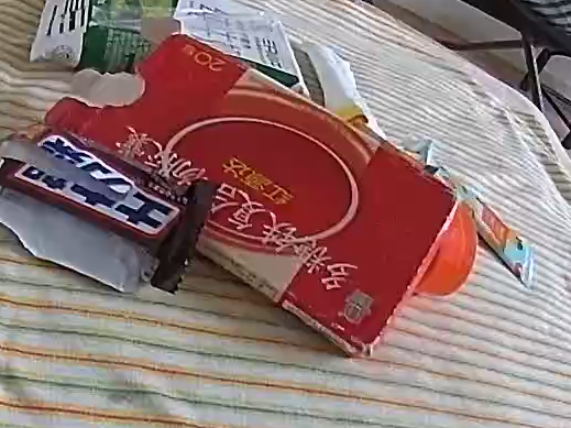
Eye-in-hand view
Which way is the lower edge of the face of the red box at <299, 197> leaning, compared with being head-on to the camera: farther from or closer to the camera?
closer
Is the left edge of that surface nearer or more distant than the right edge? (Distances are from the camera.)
nearer
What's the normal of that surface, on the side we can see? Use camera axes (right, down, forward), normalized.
[0.16, -0.38, -0.91]
